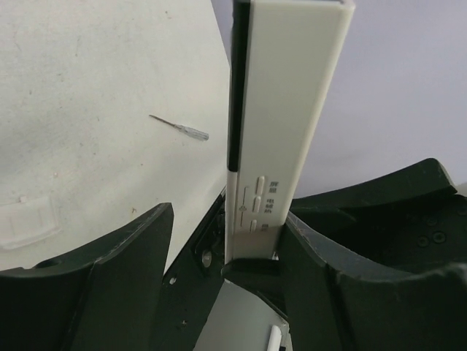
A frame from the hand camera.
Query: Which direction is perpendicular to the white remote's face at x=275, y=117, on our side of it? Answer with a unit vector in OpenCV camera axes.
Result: (-0.03, 0.76, -0.65)
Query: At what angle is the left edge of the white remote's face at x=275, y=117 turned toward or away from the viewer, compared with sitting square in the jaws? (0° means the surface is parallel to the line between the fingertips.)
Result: Away by 1°
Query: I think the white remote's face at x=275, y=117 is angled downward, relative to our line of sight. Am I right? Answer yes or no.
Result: Yes
